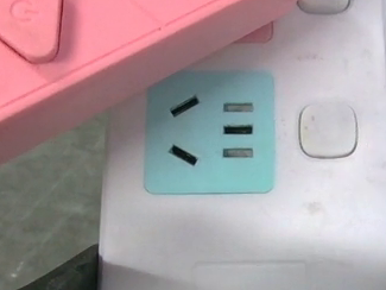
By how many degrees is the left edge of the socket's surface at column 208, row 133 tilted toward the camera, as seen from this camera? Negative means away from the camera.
-6

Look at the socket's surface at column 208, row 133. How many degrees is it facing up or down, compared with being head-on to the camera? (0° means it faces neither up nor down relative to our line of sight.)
Up by 16°.

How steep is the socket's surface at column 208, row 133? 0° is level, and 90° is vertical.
9°.

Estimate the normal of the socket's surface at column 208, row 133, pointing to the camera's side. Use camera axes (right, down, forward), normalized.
x=-0.13, y=-0.25, z=-0.96

